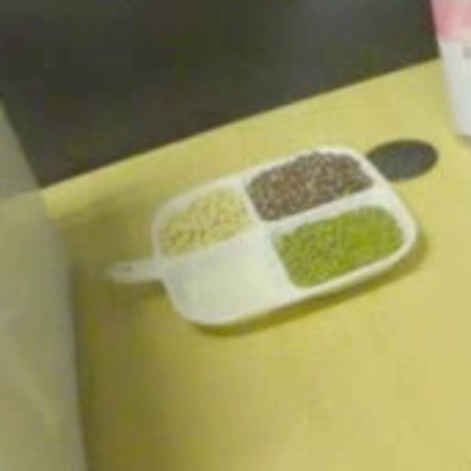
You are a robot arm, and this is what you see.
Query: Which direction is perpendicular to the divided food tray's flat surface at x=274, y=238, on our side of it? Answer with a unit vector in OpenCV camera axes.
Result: x=-0.29, y=-0.73, z=-0.61
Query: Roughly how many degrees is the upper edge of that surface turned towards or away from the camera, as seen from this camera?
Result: away by 49°
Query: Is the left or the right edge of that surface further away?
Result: left
